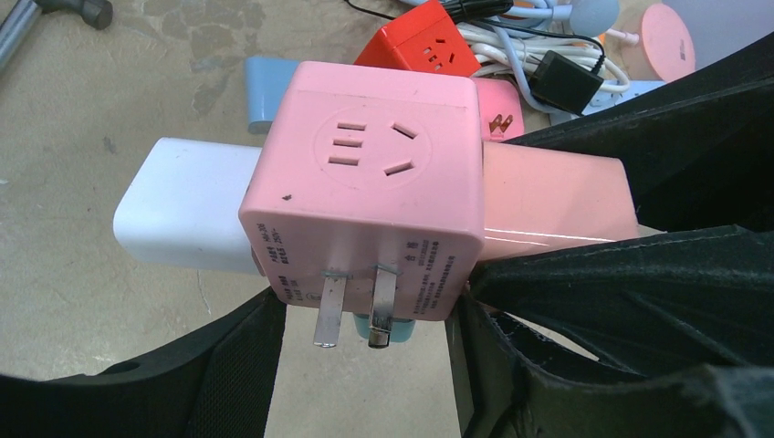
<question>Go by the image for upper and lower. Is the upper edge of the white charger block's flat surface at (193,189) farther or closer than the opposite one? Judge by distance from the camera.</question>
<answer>farther</answer>
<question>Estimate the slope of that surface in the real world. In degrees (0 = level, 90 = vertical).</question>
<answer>31°</answer>
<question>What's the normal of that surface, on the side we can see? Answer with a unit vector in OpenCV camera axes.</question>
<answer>x=0.06, y=-0.51, z=-0.86</answer>
